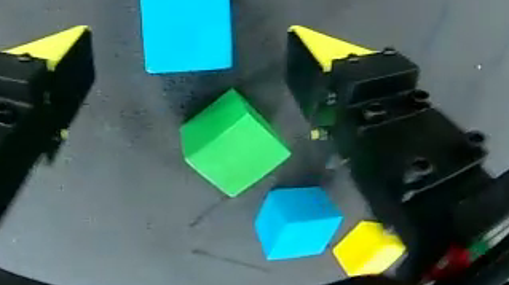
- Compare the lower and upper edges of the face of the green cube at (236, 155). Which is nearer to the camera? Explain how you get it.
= Normal (right, down, forward): x=0.24, y=0.49, z=-0.84
Result: Upper
